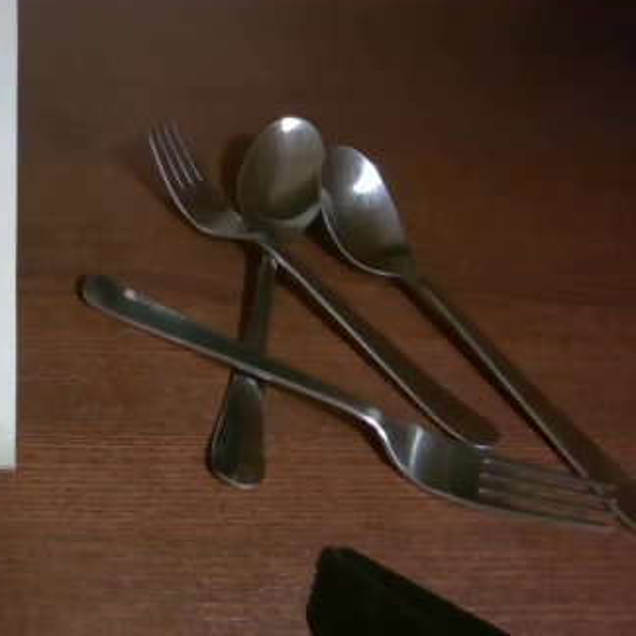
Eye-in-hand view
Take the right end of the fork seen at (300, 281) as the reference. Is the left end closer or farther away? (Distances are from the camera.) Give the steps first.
Ends: left (138, 144); right (491, 443)
Axis, right to left (right, down, forward): x=-0.71, y=-0.68, z=0.15
Result: farther away

